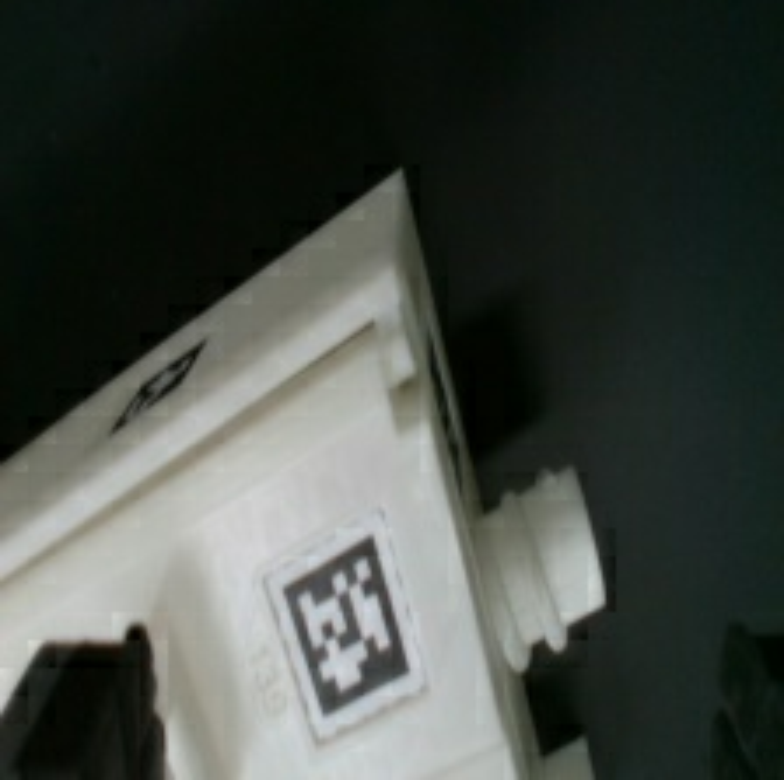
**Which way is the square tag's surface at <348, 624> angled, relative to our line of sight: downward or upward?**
down

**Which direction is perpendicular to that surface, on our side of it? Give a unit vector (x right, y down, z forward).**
x=-0.06, y=0.38, z=-0.92

